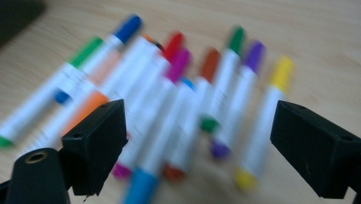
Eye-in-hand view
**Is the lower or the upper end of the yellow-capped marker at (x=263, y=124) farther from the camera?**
The upper end

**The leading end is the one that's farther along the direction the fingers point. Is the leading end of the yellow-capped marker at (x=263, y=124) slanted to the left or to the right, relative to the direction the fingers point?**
To the right

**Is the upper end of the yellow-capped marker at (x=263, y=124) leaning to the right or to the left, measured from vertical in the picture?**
To the right

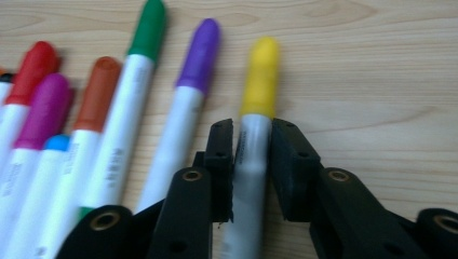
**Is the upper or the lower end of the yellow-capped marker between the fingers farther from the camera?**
The upper end

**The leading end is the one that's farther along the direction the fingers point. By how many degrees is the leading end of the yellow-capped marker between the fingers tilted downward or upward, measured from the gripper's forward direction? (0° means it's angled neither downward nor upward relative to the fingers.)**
52° upward

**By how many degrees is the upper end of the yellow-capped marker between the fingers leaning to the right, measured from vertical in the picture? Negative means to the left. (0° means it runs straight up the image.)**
8

